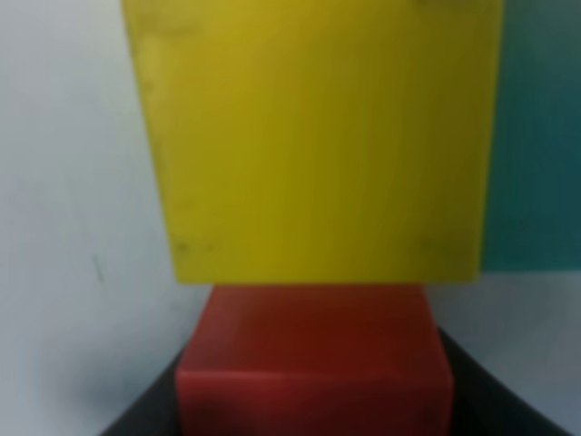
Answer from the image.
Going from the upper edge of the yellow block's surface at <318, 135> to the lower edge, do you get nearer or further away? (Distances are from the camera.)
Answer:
Further away
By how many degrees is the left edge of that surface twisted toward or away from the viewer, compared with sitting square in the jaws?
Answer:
Away by 6 degrees
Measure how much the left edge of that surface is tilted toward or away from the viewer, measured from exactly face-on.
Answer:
Away by 2 degrees
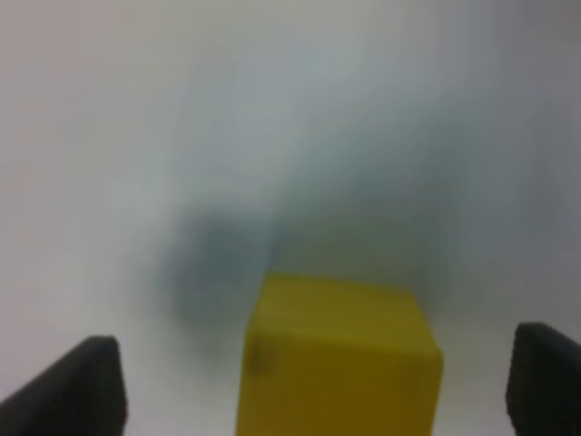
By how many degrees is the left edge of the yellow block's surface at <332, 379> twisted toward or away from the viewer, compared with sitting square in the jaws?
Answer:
Away by 4 degrees
